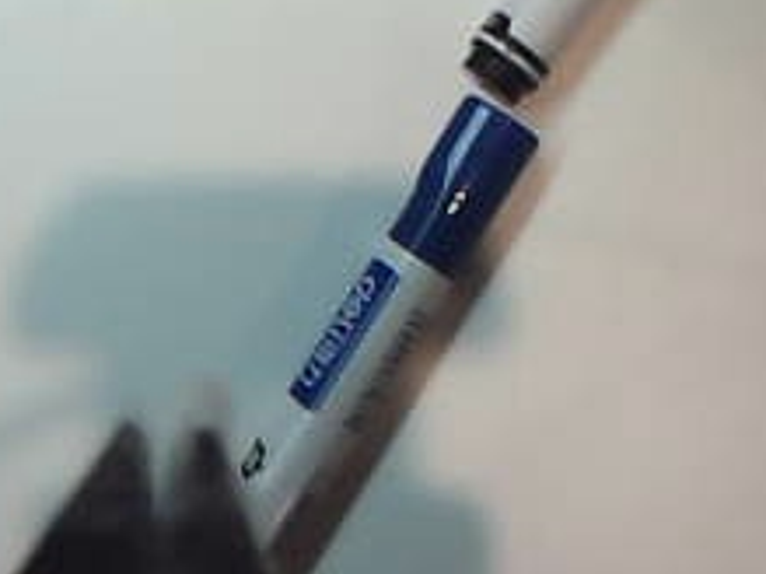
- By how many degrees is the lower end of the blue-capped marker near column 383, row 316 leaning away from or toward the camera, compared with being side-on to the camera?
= 1 deg away
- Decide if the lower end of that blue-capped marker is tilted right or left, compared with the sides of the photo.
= left
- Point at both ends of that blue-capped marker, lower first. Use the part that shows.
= column 252, row 537 and column 506, row 112
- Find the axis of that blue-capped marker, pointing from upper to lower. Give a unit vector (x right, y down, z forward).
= x=-0.53, y=0.85, z=0.01
